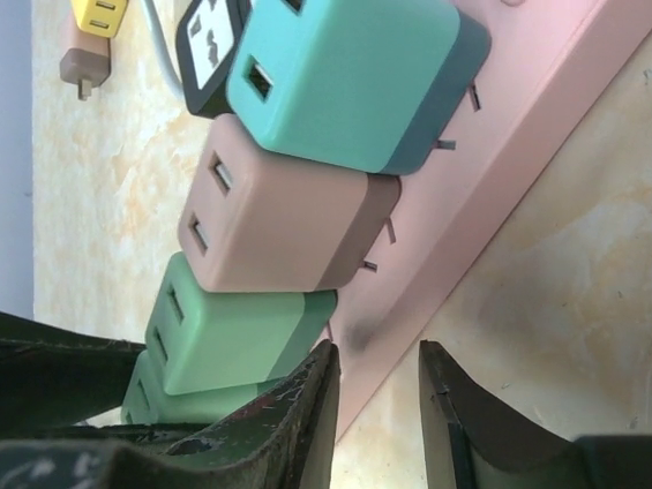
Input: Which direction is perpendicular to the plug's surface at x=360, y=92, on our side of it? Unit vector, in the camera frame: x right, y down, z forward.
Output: (0.43, 0.64, -0.64)
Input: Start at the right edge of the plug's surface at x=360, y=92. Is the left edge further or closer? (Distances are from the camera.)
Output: closer
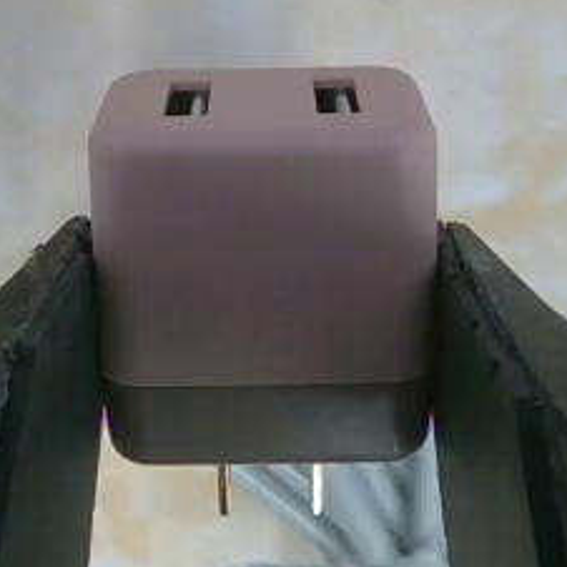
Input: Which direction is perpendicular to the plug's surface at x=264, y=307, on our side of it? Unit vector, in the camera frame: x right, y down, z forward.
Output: (0.05, 0.43, -0.90)
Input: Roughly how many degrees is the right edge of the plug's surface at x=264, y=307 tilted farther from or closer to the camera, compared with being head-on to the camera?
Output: farther by 2°
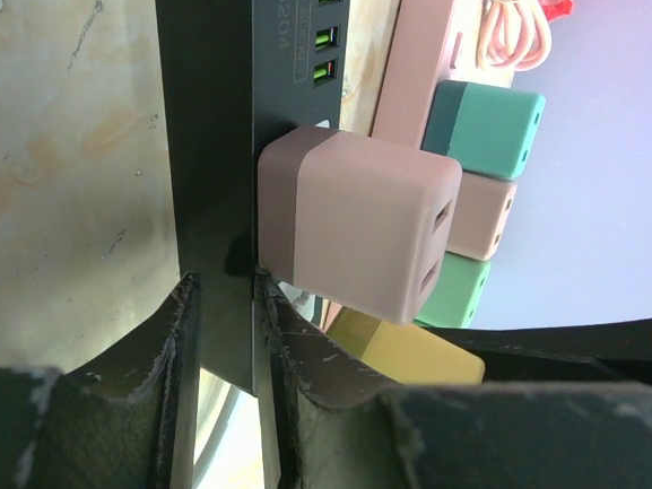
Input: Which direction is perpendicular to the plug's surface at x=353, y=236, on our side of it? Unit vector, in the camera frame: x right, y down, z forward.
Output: (-0.40, 0.43, -0.81)
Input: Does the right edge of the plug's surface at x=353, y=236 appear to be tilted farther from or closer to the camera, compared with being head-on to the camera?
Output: closer
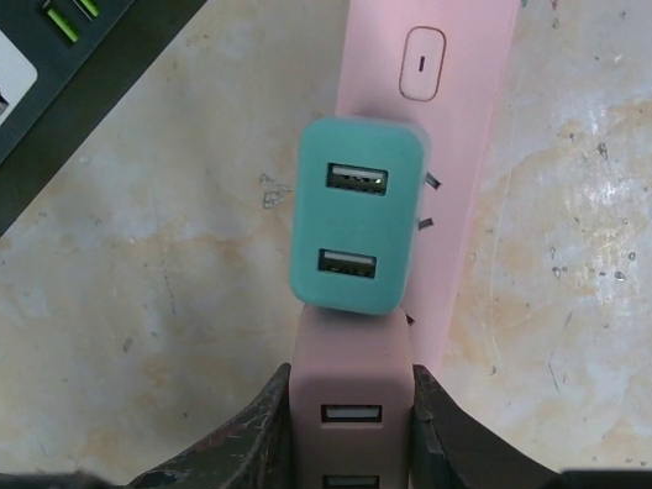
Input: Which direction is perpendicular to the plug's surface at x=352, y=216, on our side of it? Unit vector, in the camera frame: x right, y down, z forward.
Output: (-0.19, 0.22, -0.96)
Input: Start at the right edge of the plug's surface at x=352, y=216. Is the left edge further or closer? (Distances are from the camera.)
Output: further
